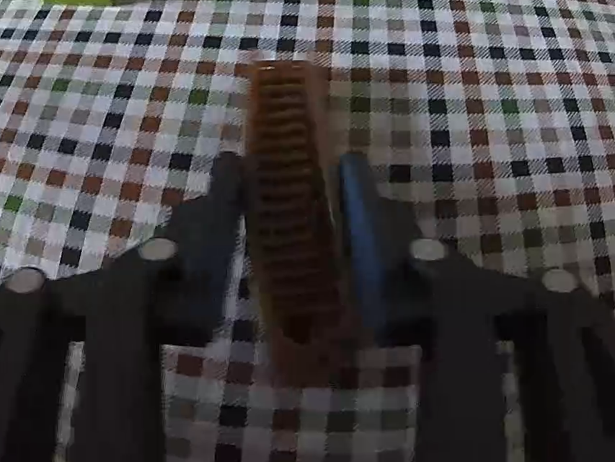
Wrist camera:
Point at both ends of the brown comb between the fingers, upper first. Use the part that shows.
277,60 and 313,385
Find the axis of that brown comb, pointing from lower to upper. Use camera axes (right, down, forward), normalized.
[-0.12, -0.98, 0.19]
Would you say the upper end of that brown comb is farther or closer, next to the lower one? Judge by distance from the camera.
Farther
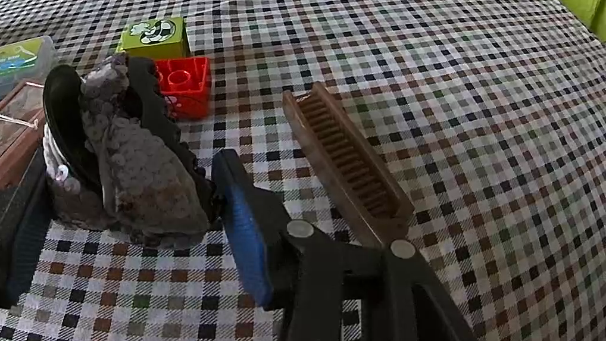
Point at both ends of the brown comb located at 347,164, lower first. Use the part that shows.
395,244 and 293,86
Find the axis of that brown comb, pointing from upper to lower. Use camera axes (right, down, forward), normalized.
[0.43, 0.73, -0.53]
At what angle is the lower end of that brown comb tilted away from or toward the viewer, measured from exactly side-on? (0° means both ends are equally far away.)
31° toward the viewer
